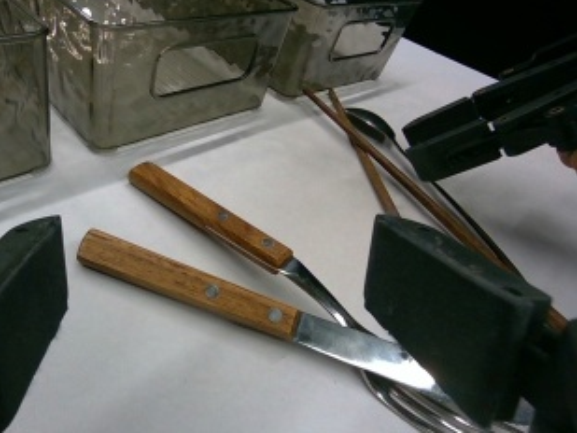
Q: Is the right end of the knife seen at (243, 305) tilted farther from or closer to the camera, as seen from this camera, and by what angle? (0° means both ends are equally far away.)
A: Farther by 6°.
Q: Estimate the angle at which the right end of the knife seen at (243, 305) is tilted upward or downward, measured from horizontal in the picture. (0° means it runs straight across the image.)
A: Down by 21°.
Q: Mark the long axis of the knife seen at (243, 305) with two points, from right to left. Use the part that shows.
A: (438, 380) and (81, 242)
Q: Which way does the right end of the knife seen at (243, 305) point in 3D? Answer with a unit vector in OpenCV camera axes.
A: (0.93, 0.34, 0.11)
